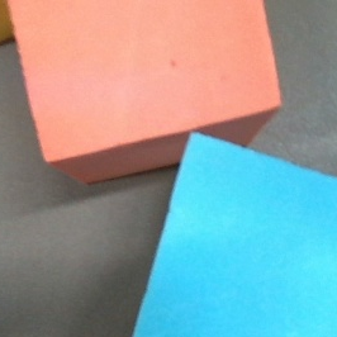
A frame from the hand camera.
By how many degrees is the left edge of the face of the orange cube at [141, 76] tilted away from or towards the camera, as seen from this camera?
4° away.
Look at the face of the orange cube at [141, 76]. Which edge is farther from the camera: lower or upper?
Upper.
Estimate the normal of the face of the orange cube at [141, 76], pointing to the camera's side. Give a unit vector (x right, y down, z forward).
x=-0.02, y=-0.10, z=-0.99
